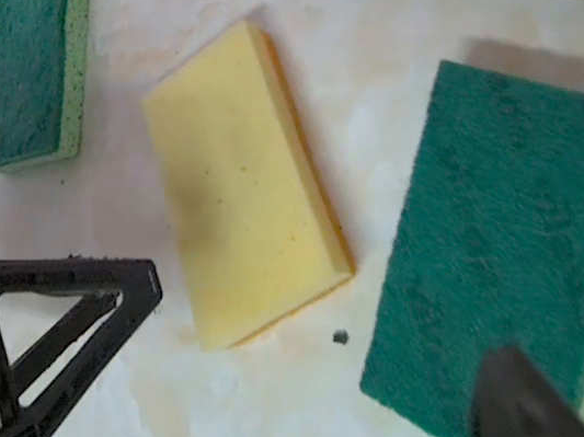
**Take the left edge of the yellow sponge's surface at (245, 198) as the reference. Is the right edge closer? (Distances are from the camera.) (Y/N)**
Y

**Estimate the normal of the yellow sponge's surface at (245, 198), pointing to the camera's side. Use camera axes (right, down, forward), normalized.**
(-0.54, -0.09, -0.83)

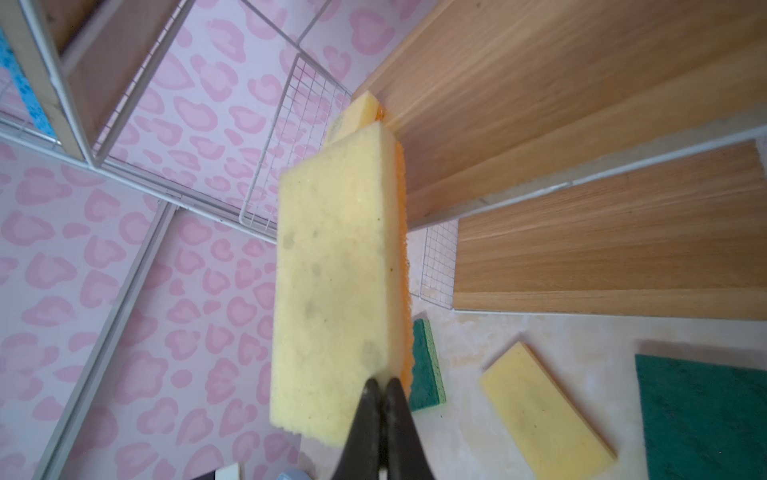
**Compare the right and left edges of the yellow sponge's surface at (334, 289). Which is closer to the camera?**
Right.

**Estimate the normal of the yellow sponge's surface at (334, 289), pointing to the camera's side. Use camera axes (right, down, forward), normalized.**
(-0.59, -0.17, -0.79)

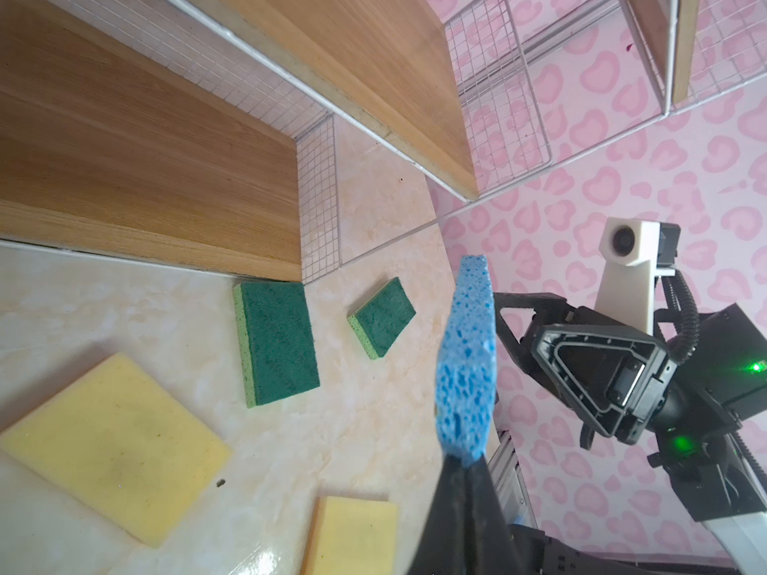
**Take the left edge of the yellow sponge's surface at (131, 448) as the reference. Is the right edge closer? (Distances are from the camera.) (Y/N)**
N

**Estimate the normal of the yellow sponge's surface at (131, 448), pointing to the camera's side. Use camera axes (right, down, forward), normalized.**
(0.72, -0.27, -0.64)

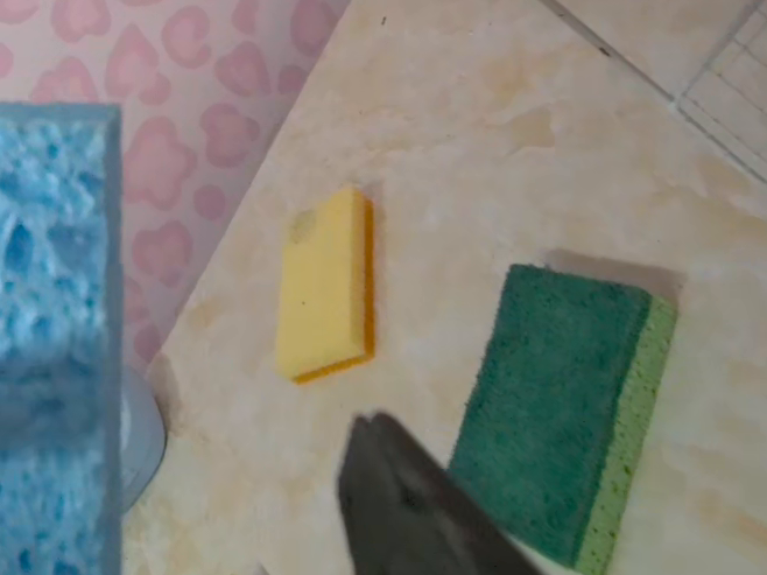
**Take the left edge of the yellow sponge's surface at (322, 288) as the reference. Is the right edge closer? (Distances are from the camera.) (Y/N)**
Y

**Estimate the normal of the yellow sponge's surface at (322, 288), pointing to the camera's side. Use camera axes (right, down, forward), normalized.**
(-0.66, -0.40, -0.63)

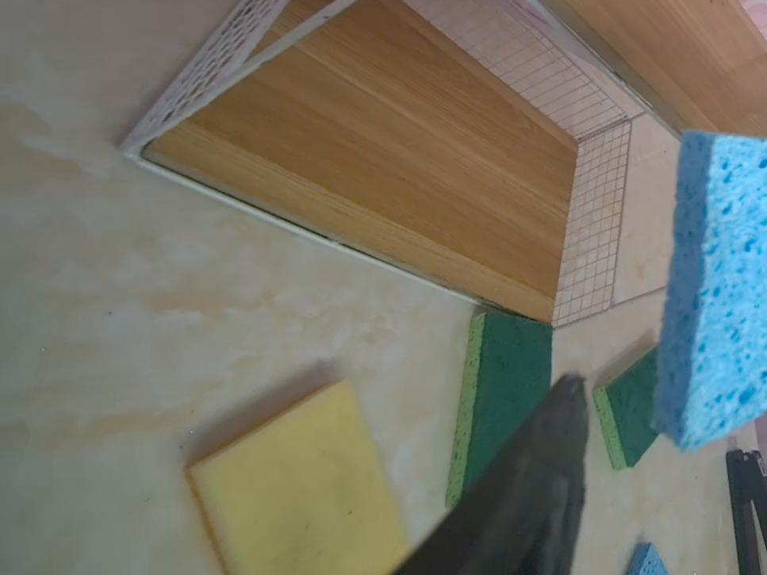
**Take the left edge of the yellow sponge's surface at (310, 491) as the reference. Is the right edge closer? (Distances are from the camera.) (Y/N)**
N

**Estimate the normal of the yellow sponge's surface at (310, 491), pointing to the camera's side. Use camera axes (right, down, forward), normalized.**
(0.55, -0.20, -0.81)

